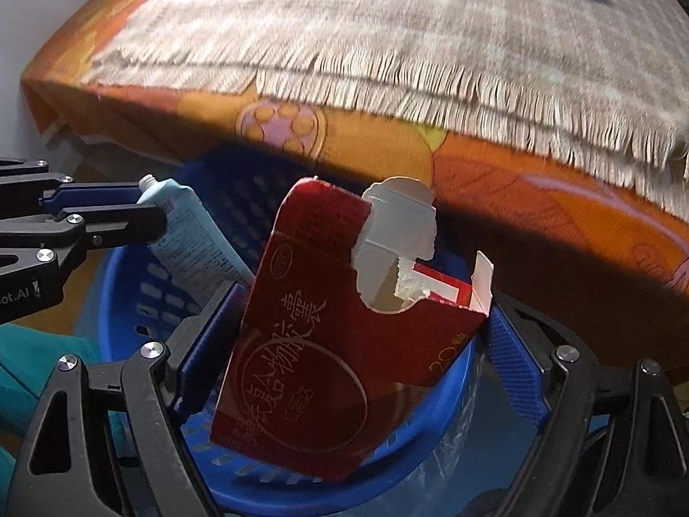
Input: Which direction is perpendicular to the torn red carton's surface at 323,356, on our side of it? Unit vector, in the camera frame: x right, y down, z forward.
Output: x=-0.08, y=0.29, z=-0.95
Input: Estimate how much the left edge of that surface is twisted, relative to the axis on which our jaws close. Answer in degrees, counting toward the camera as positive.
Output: -3
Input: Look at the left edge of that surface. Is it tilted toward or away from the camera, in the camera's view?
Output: Away.
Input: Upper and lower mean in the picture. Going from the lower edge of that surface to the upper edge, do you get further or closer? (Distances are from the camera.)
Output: Closer.
